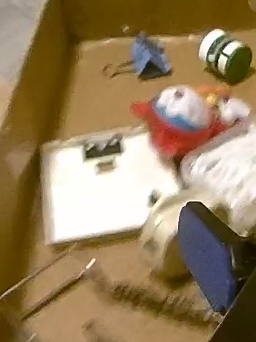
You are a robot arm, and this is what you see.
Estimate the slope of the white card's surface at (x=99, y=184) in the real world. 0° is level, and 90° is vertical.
2 degrees

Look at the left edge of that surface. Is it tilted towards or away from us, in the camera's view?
away

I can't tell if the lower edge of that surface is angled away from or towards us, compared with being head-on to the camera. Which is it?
towards

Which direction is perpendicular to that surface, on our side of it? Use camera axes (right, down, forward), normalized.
x=-0.09, y=-0.68, z=-0.72

